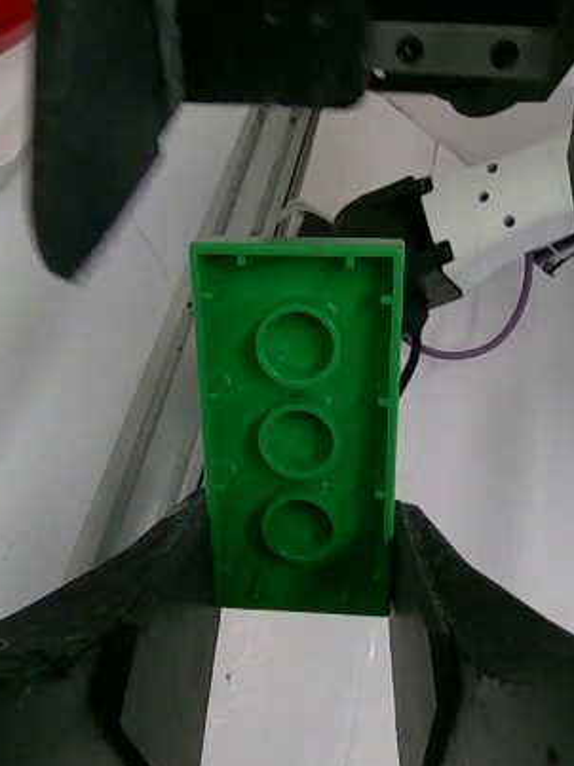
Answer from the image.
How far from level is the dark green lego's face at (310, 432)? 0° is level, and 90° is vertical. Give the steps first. Normal (right, down, forward): x=-0.09, y=0.30, z=-0.95
Up: x=0.55, y=-0.36, z=-0.76
Result: 56 degrees.
